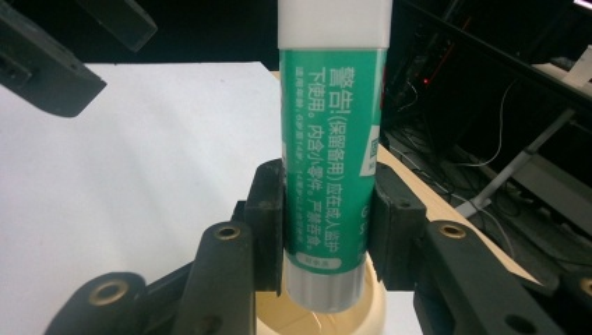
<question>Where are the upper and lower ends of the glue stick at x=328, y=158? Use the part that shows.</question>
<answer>x=338, y=0 and x=319, y=312</answer>
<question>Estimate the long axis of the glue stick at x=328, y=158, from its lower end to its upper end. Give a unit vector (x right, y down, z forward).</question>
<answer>(0.02, -0.94, -0.33)</answer>
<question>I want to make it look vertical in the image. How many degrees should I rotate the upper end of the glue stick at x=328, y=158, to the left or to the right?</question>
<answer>turn it 3 deg left</answer>
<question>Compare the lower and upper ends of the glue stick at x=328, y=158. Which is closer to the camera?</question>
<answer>upper</answer>
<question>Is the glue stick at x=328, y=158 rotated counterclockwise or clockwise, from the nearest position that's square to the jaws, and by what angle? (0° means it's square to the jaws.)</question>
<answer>1 deg CW</answer>
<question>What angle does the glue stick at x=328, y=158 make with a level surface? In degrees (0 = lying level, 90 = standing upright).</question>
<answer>64 deg</answer>
